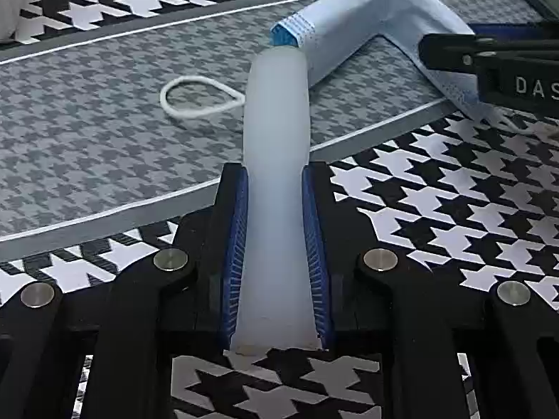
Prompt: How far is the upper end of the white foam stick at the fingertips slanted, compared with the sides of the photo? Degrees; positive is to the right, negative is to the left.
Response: -1

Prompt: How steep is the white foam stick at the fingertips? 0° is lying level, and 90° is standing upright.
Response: 3 deg.

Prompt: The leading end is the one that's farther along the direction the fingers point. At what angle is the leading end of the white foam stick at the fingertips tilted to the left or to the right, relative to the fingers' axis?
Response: 0 deg.

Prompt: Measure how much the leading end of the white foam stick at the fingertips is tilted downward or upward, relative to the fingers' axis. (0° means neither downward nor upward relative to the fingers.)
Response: 25 deg upward.

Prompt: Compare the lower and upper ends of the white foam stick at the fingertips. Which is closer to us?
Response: The lower end.

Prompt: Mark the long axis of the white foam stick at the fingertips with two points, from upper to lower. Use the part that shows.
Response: (273,45) and (276,353)

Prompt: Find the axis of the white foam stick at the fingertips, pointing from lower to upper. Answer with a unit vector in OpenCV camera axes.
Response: x=-0.02, y=-0.86, z=0.51

